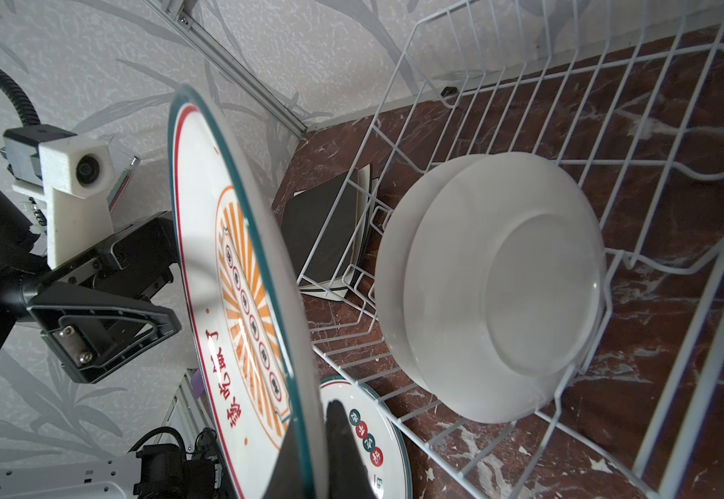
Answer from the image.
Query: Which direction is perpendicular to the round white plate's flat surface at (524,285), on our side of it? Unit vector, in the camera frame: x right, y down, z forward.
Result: x=0.42, y=0.05, z=-0.91
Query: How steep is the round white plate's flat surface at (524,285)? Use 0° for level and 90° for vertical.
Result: 67°
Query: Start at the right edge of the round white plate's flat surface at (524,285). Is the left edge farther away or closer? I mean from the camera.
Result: Closer
